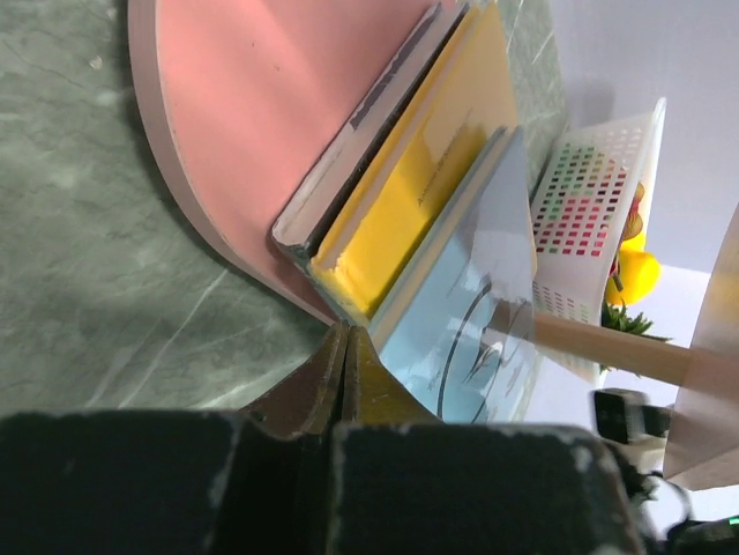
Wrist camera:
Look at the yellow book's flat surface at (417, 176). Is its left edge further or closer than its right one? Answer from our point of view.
Closer
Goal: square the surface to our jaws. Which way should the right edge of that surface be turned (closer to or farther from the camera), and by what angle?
Turn it closer to the camera by 53°
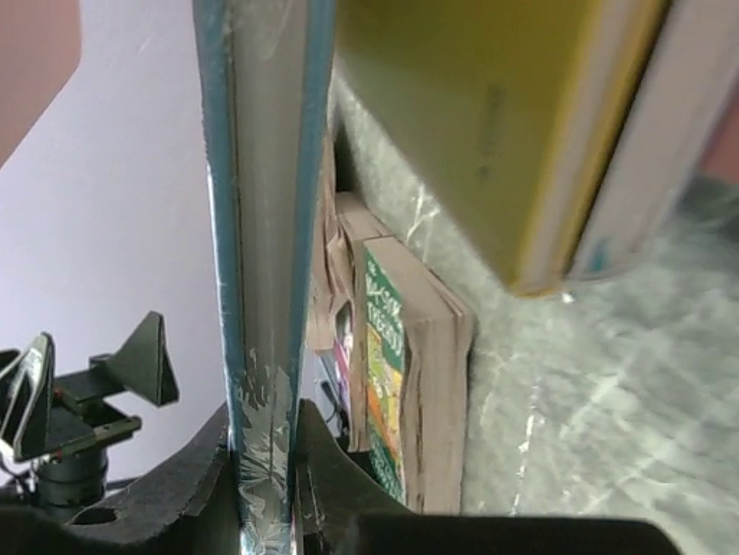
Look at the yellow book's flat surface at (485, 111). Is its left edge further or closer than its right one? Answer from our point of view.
Further
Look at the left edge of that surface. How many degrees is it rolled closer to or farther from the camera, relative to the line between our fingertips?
Farther by 76°
